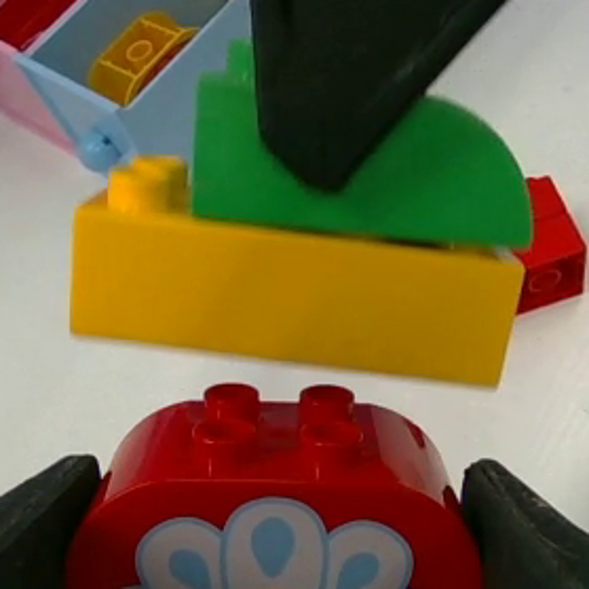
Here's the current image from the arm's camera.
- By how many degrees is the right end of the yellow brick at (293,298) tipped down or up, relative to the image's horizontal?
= Down by 7 deg
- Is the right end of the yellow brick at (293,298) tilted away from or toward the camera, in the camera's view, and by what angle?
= Toward by 1 deg
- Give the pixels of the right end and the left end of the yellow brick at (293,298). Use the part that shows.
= (514,327) and (69,269)
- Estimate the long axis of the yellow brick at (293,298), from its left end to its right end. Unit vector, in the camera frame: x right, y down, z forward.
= [0.99, 0.13, -0.02]
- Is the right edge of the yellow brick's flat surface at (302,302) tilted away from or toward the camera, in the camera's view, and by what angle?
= Toward by 2 deg
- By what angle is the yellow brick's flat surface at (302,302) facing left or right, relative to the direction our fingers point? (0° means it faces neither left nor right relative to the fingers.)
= Left by 2 deg
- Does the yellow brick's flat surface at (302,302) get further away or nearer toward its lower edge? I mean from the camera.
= Further away
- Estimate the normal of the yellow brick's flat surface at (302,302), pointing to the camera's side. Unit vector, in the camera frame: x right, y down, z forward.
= [-0.04, 0.21, -0.98]
